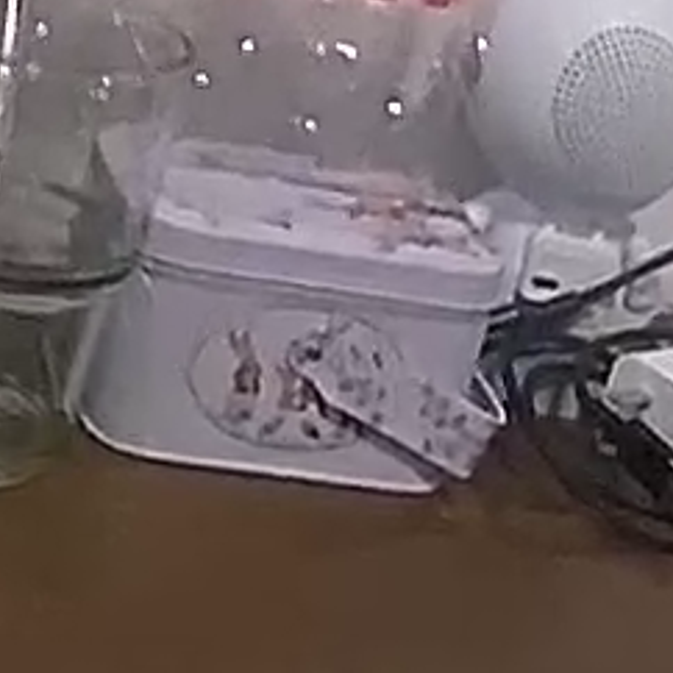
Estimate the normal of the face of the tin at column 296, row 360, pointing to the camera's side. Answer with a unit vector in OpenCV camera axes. x=0.25, y=0.28, z=-0.93
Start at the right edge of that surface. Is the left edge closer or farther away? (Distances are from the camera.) closer
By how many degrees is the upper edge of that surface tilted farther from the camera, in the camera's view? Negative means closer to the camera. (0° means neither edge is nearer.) -17
